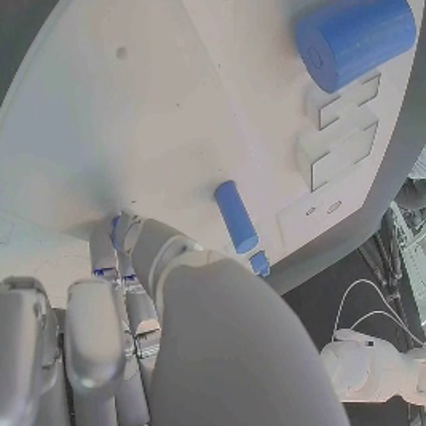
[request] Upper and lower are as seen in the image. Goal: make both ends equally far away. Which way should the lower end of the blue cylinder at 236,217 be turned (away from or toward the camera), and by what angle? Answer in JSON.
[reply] {"turn": "away", "degrees": 30}
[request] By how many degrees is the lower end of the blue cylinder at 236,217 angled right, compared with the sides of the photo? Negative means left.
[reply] 23
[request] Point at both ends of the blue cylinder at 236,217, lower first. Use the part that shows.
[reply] 250,250 and 222,183
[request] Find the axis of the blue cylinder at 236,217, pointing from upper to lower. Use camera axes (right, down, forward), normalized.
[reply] (0.36, 0.76, -0.54)
